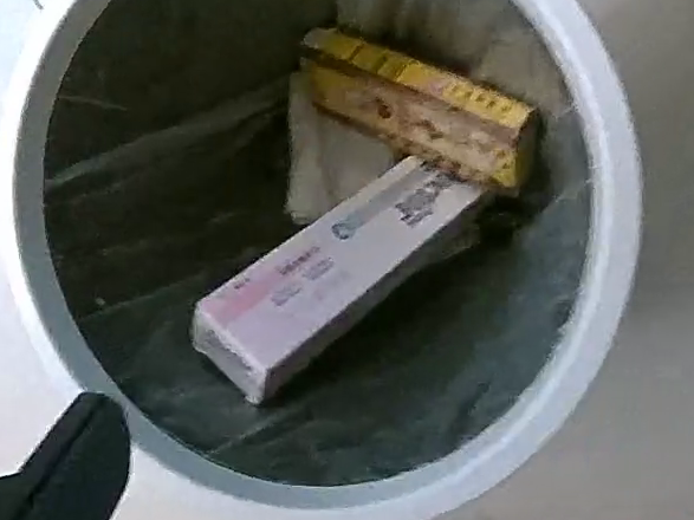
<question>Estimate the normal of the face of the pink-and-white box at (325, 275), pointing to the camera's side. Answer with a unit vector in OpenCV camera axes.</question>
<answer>(0.24, -0.54, -0.81)</answer>
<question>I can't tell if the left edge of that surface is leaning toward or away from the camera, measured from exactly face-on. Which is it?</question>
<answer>toward the camera</answer>
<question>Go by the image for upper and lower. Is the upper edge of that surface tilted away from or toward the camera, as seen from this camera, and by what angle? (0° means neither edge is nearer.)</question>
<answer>away from the camera by 32 degrees</answer>
